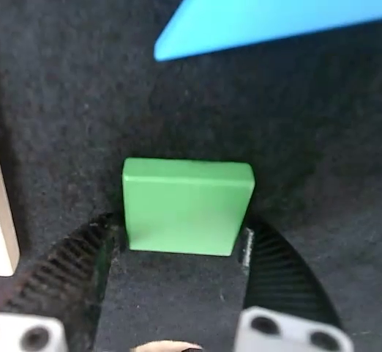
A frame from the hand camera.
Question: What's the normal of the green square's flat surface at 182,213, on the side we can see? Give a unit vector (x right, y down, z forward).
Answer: x=0.02, y=0.69, z=-0.72

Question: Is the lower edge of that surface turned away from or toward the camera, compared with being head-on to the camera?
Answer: away

